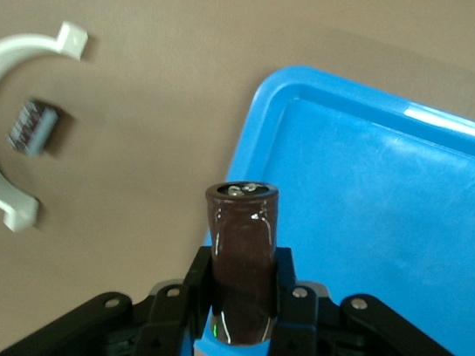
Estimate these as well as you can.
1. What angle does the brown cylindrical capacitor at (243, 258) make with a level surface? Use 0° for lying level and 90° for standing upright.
2 degrees
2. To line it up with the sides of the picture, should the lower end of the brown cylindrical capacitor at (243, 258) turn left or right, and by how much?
0 degrees
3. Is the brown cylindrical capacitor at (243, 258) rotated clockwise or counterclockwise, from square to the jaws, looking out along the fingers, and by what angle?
2 degrees clockwise
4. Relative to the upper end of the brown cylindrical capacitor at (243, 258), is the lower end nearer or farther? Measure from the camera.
Farther
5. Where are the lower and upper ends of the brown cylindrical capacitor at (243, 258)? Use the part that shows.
(242, 344) and (244, 182)
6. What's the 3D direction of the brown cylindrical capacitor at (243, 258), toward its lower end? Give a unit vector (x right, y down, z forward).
x=0.00, y=0.98, z=0.20
